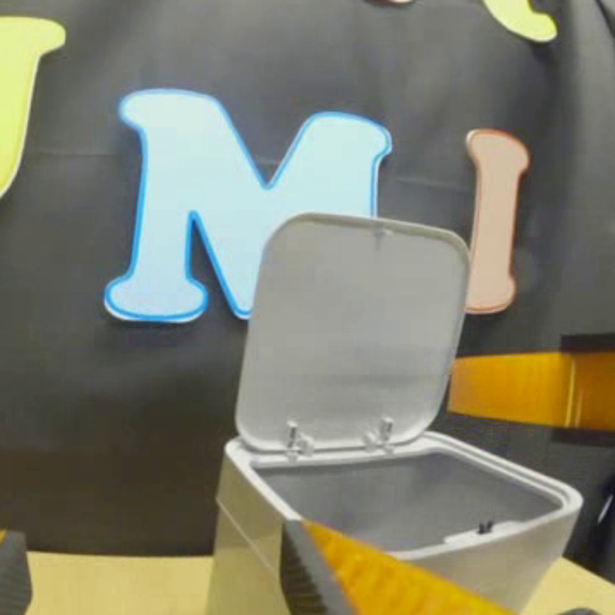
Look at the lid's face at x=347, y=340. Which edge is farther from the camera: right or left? Right.
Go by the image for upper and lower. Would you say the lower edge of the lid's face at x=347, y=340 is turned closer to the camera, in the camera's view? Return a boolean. False
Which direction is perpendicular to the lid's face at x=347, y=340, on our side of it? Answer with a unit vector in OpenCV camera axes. [0.43, 0.16, -0.89]
